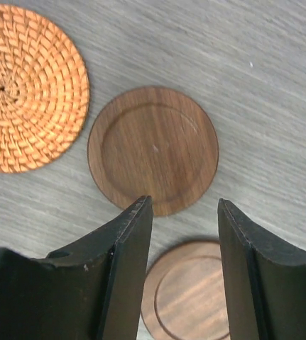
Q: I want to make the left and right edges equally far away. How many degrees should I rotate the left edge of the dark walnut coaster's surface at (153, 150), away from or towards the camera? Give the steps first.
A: Normal (right, down, forward): (-0.03, 0.09, -1.00)
Result: Turn it towards the camera by 2°
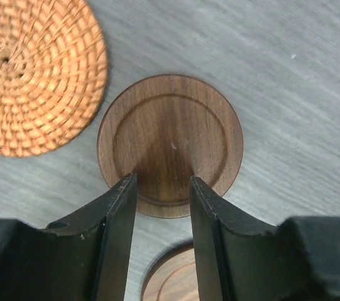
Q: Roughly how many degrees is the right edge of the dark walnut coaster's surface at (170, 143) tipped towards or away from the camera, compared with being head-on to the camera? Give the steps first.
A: Normal (right, down, forward): (0.04, 0.22, -0.98)
Result: Away from the camera by 2°
